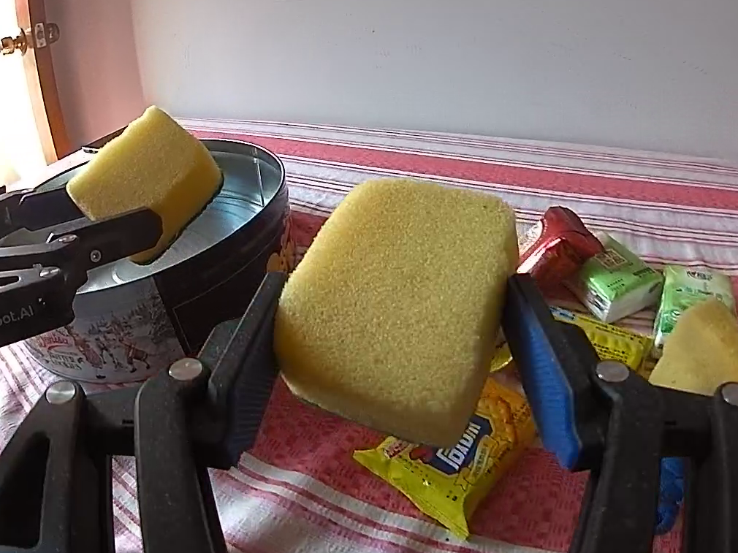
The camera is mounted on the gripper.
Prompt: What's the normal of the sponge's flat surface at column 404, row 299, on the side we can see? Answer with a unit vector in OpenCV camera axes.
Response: [-0.04, -0.54, -0.84]

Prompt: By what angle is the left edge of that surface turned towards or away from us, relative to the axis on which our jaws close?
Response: 0°.

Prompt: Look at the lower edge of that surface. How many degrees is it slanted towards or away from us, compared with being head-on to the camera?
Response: Towards us by 30°.

